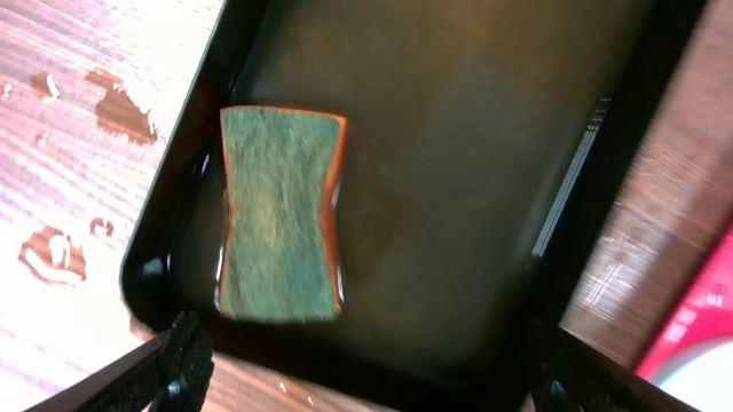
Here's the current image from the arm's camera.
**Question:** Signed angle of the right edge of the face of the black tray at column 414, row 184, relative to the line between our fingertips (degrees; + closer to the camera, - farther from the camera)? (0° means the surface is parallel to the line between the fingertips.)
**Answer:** -7

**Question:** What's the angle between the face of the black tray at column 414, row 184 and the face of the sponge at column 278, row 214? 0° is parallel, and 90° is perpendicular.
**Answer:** 2°

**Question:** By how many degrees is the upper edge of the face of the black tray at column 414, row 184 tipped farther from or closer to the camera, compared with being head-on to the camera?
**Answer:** 3° closer to the camera

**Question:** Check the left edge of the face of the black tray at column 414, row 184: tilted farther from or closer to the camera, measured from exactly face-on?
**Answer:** Closer to the camera

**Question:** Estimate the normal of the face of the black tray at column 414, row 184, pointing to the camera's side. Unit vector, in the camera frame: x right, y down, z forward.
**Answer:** (0.13, 0.11, -0.99)

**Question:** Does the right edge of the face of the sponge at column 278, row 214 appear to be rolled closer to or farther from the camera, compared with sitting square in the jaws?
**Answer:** Farther from the camera

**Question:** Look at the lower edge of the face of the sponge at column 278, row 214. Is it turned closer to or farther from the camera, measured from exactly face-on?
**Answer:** Farther from the camera

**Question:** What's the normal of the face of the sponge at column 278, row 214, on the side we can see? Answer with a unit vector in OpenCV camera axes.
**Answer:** (0.15, 0.13, -0.98)

